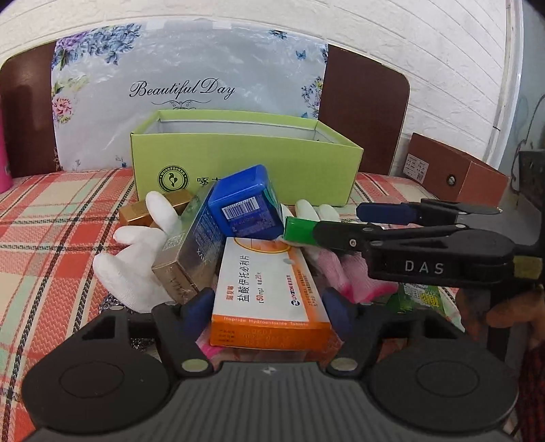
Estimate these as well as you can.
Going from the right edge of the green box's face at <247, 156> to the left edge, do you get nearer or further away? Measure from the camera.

Nearer

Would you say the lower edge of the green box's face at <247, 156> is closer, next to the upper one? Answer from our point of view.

No

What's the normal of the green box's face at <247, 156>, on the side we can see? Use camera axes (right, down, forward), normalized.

(0.21, 0.58, -0.78)

